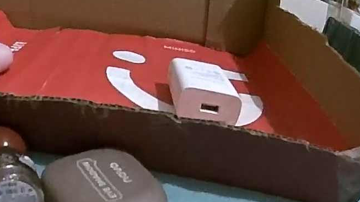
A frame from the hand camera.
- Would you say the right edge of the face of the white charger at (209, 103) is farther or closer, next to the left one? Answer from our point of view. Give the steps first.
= Normal (right, down, forward): [0.14, 0.37, -0.92]
Result: Farther
